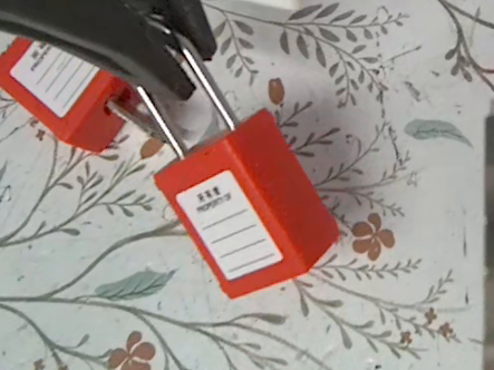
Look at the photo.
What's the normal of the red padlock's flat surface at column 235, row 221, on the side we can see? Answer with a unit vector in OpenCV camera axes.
x=-0.55, y=0.49, z=-0.68
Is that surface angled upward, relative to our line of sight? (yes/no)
No.
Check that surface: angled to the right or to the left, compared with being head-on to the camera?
Left.
